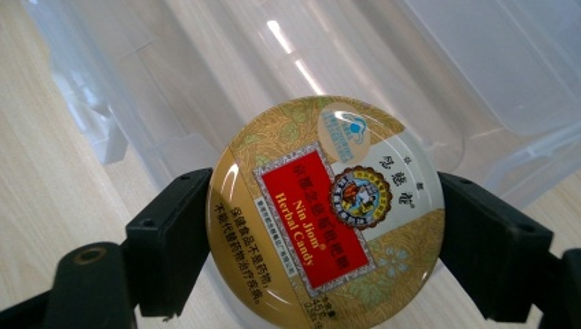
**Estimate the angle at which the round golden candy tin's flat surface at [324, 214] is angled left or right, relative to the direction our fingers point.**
Left by 2°.

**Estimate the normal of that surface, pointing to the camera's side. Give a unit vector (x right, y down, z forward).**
[-0.02, -0.05, -1.00]

